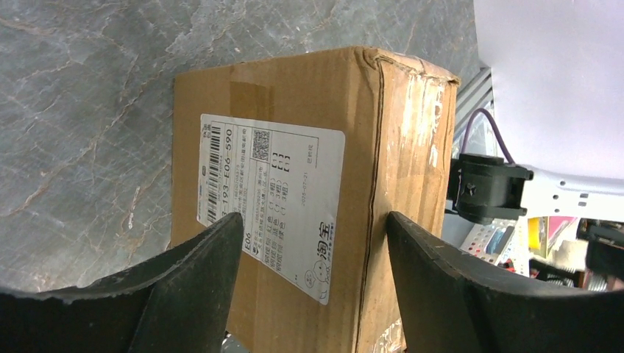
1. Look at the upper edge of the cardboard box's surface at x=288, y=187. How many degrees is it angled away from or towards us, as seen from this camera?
Towards us by 5°.
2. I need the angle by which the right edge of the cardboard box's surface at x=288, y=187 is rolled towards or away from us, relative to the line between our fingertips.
Towards us by 44°.
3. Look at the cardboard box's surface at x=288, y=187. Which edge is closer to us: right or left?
The right edge.
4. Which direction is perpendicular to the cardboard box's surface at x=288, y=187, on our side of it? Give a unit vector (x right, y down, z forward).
[-0.70, 0.03, -0.71]
